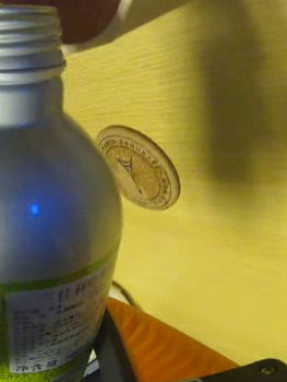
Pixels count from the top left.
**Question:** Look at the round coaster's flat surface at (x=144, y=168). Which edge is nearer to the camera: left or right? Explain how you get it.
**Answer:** Normal (right, down, forward): x=-0.59, y=0.62, z=-0.52
Result: right

